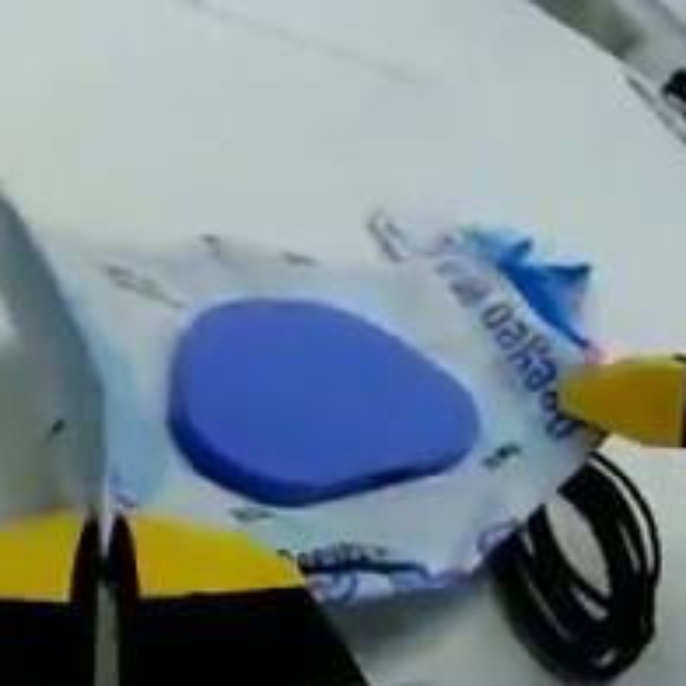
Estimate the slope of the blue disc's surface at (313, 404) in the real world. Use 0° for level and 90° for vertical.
4°

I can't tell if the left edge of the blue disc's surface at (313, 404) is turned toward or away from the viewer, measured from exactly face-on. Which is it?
toward

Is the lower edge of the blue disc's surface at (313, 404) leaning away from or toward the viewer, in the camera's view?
toward

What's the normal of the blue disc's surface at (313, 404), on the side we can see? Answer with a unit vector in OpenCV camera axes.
(0.54, -0.65, -0.53)

